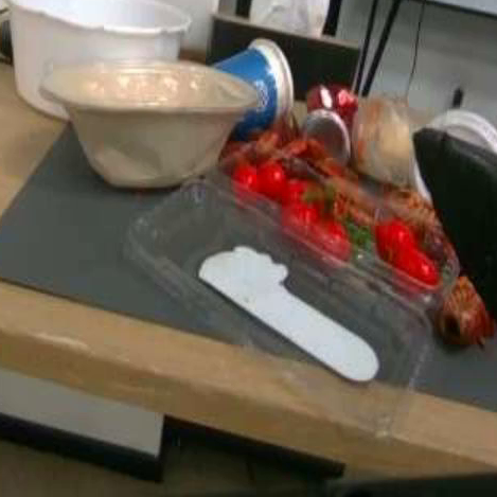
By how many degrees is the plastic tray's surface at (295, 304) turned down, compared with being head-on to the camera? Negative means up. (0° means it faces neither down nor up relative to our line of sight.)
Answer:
-55
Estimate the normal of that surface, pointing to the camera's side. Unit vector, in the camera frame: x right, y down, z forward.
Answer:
[0.18, -0.84, -0.51]
